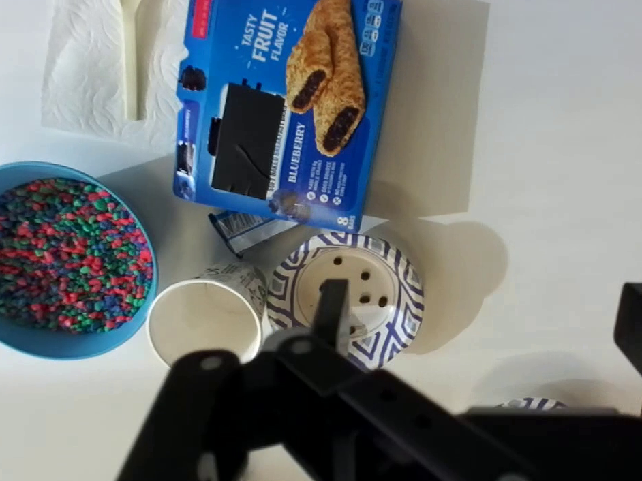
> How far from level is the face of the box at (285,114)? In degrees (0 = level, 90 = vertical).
5°
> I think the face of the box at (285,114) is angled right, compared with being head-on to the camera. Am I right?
Nope
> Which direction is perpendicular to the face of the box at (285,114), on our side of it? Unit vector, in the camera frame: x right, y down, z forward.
x=-0.08, y=0.19, z=-0.98
